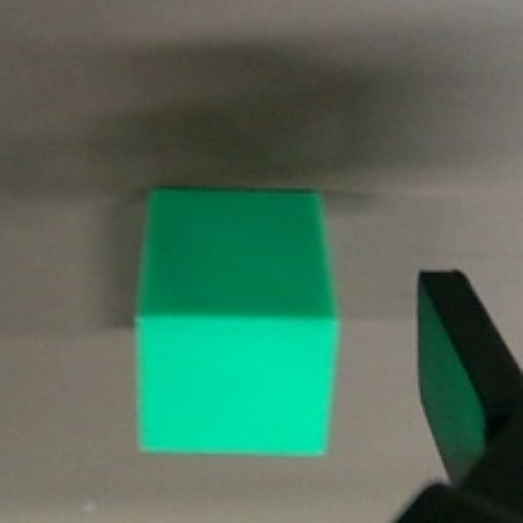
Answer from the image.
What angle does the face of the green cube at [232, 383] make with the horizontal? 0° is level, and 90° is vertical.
5°

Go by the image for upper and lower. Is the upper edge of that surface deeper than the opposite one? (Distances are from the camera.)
no

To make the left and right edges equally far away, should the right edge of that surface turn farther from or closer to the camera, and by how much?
turn it 2° farther from the camera

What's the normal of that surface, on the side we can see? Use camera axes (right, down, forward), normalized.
x=0.00, y=0.62, z=-0.78

